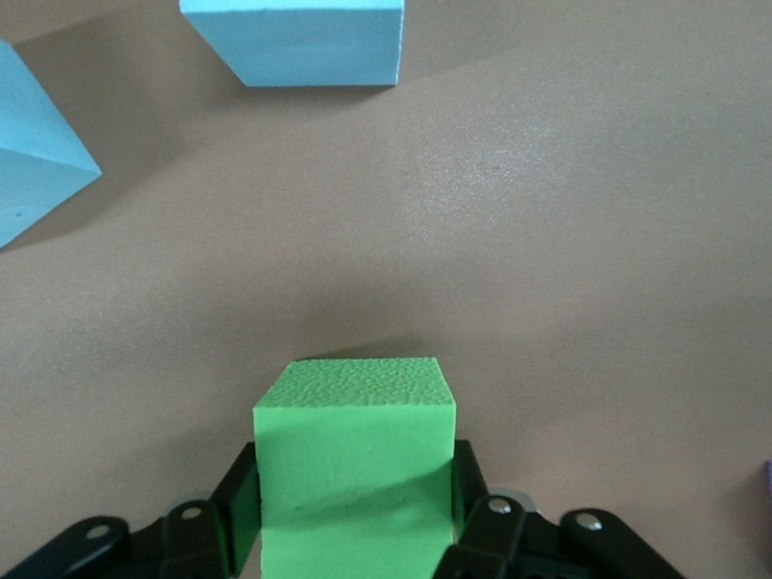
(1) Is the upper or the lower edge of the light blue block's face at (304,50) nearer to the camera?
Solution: upper
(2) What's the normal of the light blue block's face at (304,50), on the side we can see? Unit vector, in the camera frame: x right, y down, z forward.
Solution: [0.02, 1.00, 0.04]
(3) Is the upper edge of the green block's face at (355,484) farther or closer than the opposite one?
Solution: closer
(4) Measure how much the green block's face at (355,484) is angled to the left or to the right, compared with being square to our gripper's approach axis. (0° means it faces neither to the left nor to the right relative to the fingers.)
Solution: 1 degree right
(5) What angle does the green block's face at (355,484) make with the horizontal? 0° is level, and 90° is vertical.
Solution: 2 degrees
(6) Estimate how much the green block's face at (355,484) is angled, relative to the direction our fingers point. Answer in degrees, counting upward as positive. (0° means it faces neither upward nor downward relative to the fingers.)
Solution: -1
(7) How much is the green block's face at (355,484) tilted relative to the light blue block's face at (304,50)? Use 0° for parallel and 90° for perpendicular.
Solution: 85 degrees
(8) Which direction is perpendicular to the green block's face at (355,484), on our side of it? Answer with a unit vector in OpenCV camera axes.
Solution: [0.02, 0.13, -0.99]
